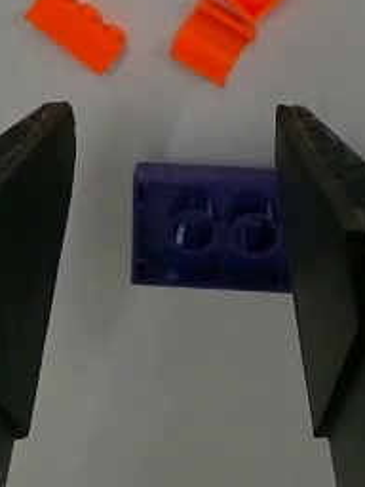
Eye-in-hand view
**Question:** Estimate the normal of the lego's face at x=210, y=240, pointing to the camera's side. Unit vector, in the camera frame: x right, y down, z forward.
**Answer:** (-0.05, 0.39, -0.92)

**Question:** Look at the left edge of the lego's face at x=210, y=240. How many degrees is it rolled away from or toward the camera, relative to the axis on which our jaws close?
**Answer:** away by 1°

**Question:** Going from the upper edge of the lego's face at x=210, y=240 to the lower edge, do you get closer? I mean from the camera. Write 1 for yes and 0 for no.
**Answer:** 0

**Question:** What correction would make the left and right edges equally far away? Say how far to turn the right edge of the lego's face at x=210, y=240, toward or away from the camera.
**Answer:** turn it away from the camera by 1°

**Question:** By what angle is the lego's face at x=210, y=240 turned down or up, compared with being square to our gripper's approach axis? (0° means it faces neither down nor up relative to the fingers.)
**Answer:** up by 43°

